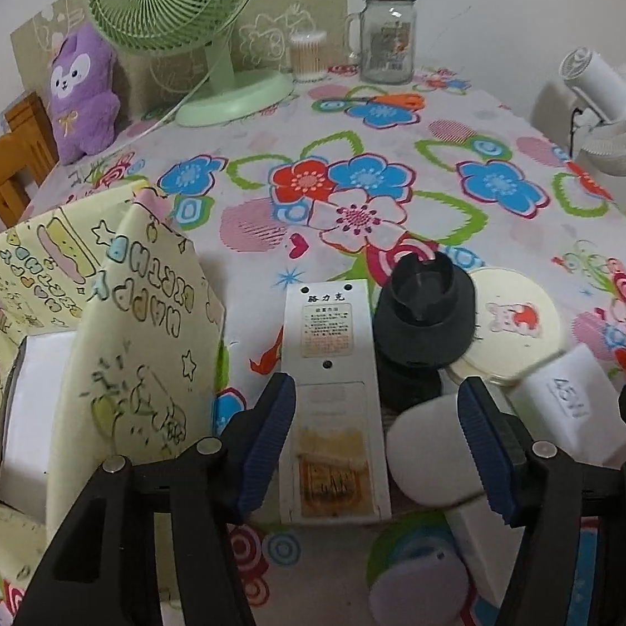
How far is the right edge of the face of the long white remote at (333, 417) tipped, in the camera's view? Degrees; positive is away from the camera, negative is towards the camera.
-6
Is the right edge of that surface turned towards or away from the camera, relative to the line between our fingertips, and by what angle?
1° towards the camera
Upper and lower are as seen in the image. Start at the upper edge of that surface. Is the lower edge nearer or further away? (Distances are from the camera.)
nearer
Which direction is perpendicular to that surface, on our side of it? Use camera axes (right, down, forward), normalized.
x=-0.14, y=-0.57, z=-0.81
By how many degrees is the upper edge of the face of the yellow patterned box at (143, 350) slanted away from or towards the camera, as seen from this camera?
7° away from the camera
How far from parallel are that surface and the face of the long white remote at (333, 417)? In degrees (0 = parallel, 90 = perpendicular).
89°
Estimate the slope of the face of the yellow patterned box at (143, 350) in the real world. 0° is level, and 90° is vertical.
89°
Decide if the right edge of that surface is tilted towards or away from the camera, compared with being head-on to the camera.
away from the camera
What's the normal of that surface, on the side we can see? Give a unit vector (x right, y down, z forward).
x=0.99, y=-0.12, z=-0.12
